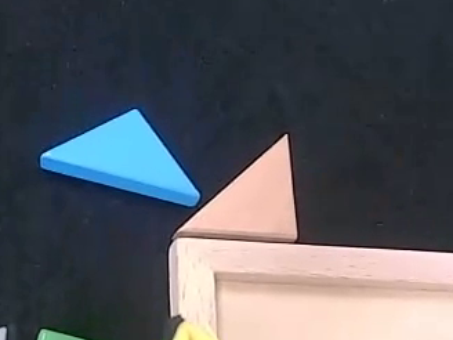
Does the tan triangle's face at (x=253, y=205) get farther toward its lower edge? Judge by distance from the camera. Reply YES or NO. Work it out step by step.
Normal (right, down, forward): x=0.29, y=-0.44, z=-0.85
Result: NO
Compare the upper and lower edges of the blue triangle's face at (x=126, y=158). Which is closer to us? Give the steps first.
Normal (right, down, forward): x=0.30, y=-0.43, z=-0.85
Result: lower
